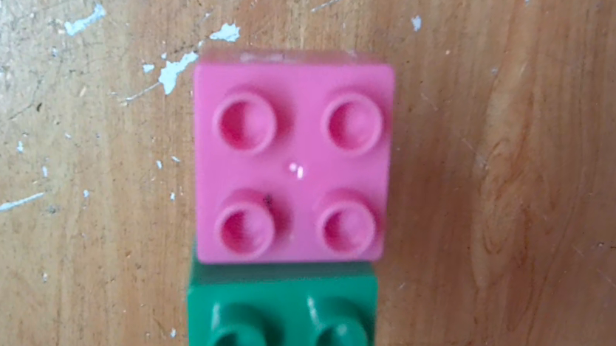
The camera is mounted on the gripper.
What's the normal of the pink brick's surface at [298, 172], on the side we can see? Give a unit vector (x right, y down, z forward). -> x=0.17, y=0.27, z=-0.95
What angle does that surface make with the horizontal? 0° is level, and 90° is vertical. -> 7°
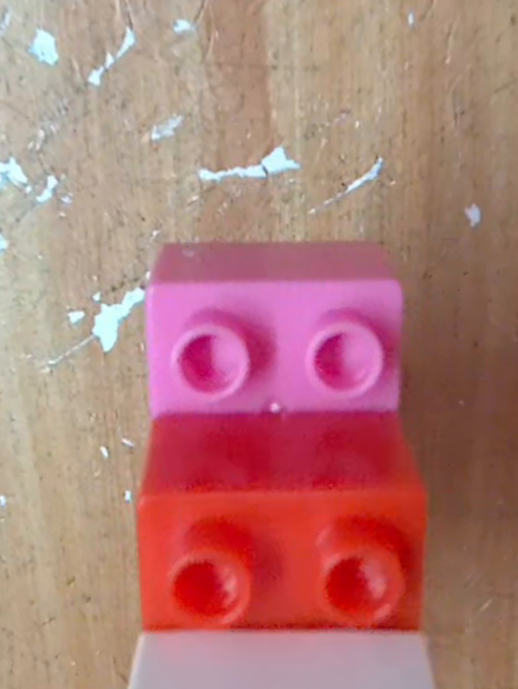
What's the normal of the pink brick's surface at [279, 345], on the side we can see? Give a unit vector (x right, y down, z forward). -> x=-0.02, y=0.23, z=-0.97
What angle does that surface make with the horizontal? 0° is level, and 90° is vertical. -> 7°
